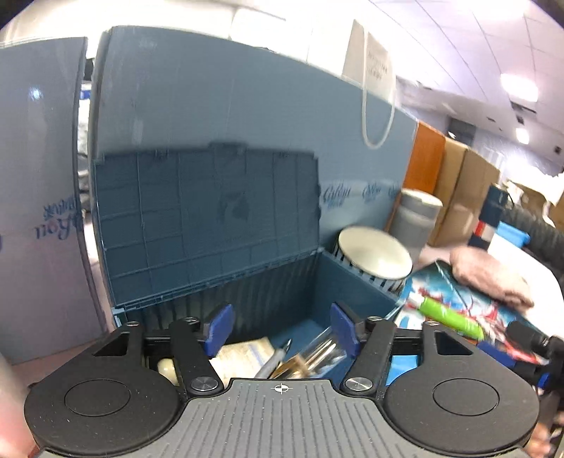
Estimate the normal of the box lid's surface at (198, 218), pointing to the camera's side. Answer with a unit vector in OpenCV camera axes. x=0.68, y=0.11, z=-0.73
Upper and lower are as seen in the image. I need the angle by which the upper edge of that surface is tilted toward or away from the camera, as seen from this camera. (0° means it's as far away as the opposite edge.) Toward by 5°
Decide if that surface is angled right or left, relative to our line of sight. Right
